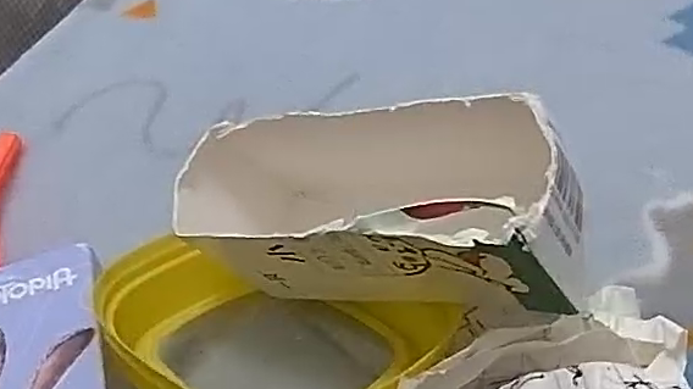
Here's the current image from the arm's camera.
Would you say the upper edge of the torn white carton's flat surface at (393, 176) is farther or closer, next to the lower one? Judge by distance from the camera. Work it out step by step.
Normal (right, down, forward): x=-0.57, y=-0.34, z=-0.74
Result: Farther
